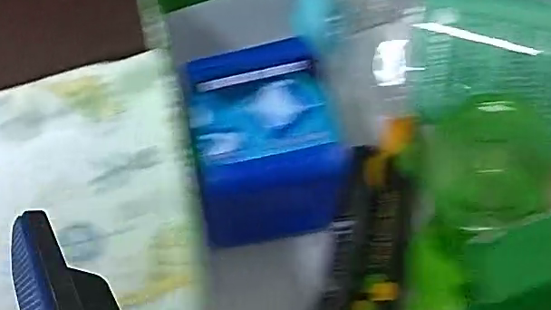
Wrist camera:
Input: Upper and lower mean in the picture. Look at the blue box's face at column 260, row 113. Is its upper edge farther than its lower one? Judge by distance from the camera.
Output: Yes.
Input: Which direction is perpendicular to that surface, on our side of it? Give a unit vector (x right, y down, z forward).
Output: (0.01, -0.51, -0.86)
